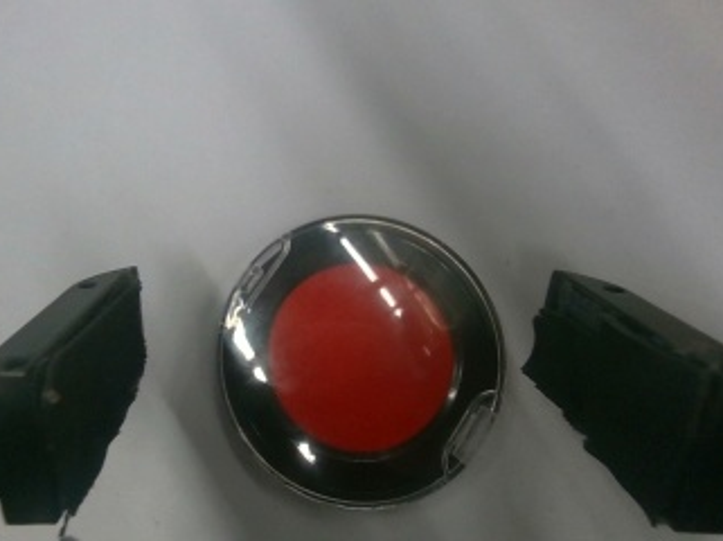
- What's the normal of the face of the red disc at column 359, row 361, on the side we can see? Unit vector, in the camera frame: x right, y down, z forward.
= [0.13, -0.17, -0.98]
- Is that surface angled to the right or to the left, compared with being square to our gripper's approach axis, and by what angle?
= 1 deg to the left.
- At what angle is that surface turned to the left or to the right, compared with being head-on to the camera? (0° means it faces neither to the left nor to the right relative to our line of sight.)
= 7 deg to the right.
